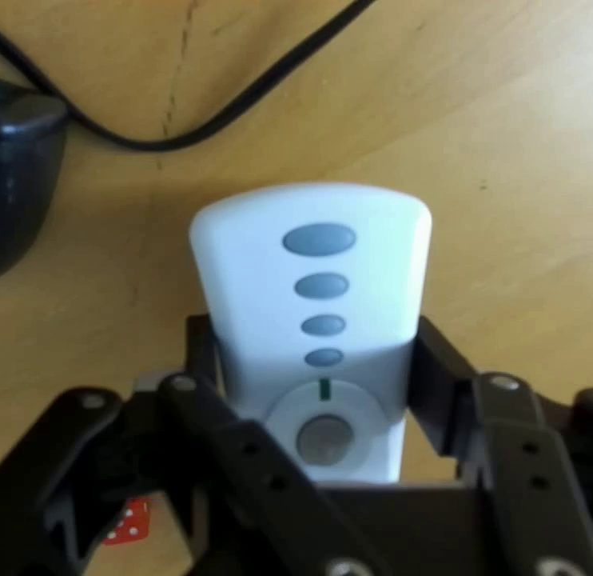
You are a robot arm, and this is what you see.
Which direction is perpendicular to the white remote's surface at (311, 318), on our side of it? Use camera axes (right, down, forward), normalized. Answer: x=0.13, y=0.24, z=-0.96
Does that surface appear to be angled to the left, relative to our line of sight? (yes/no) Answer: No
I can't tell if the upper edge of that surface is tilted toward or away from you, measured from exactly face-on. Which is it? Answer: Toward me
